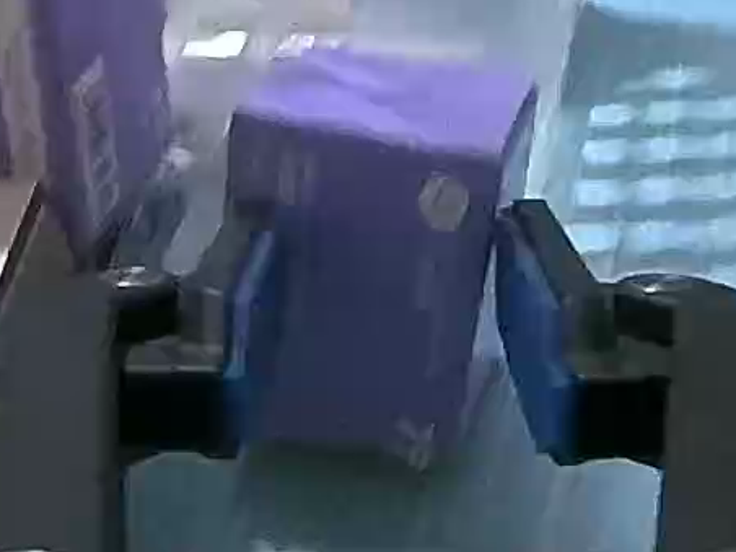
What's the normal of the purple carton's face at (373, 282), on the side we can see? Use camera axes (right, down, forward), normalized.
(-0.25, 0.44, -0.86)

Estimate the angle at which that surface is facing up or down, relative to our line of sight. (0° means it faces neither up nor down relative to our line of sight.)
27 deg down.

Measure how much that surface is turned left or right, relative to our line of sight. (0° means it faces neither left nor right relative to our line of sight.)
16 deg left.

